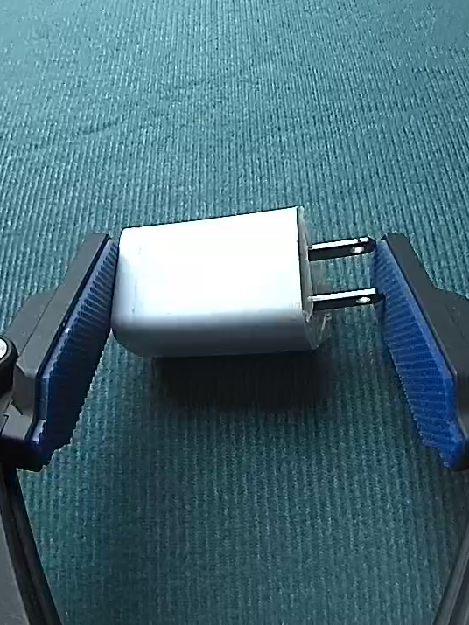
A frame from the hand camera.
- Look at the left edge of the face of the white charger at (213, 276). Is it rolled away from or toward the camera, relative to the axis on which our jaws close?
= Away.
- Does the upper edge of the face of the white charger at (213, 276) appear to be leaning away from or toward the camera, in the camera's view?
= Away.
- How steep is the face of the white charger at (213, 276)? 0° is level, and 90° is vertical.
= 7°.
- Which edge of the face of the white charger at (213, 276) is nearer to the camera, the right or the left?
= Right.
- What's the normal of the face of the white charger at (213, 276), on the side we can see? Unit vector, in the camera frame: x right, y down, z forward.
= (-0.23, -0.25, -0.94)
